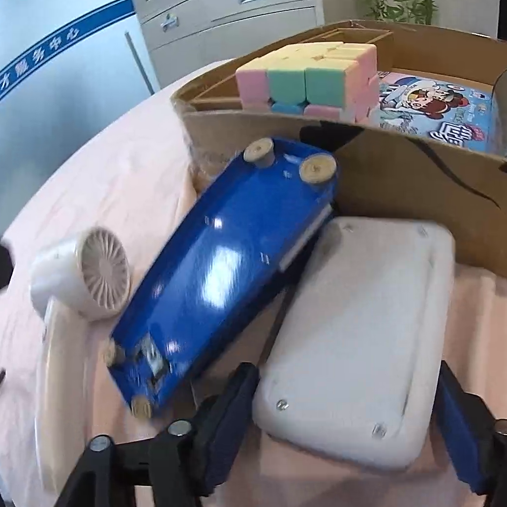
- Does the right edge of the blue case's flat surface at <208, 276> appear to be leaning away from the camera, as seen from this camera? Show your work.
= Normal (right, down, forward): [-0.41, -0.44, -0.80]
Result: No.
